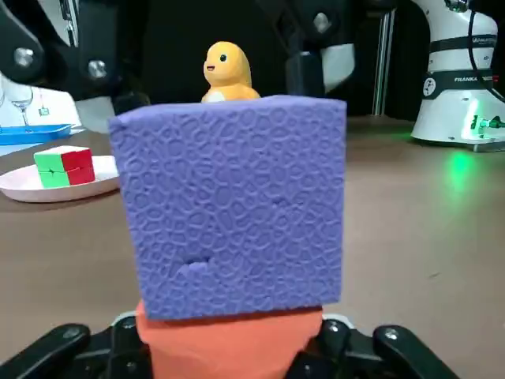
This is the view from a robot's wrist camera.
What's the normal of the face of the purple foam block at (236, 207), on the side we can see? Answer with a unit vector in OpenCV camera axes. (0.10, 0.28, -0.96)
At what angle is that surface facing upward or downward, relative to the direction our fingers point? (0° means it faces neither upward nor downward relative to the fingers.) 10° down
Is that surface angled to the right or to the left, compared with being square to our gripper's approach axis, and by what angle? 7° right
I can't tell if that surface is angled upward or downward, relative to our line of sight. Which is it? down
